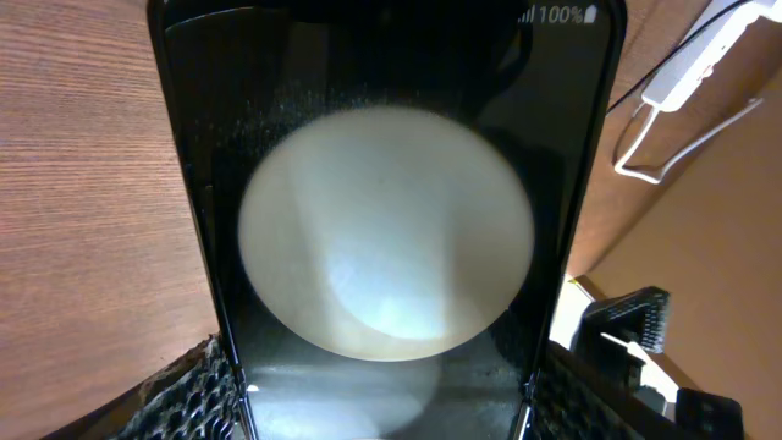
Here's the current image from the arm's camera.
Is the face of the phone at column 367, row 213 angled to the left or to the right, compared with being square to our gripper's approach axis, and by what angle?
2 deg right
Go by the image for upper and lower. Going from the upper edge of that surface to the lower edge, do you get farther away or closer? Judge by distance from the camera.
farther away
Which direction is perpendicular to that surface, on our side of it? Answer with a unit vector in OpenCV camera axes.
x=0.02, y=0.39, z=-0.92
